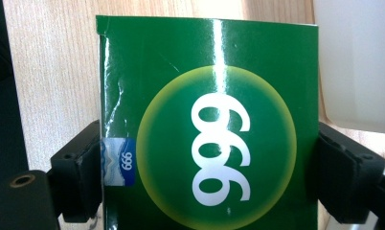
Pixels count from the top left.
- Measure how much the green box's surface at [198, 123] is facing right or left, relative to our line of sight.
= right by 7 degrees
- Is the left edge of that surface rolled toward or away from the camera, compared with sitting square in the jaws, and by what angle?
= toward the camera by 4 degrees
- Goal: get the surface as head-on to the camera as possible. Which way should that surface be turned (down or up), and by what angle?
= turn it up by 4 degrees
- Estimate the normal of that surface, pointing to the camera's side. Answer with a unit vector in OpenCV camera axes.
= (0.10, 0.03, -0.99)
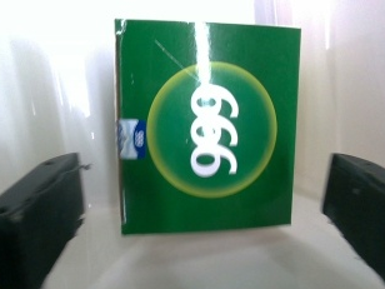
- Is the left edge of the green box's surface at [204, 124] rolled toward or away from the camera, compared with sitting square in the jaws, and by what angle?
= toward the camera by 8 degrees
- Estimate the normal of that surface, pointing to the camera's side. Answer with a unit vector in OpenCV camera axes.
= (0.19, 0.11, -0.98)
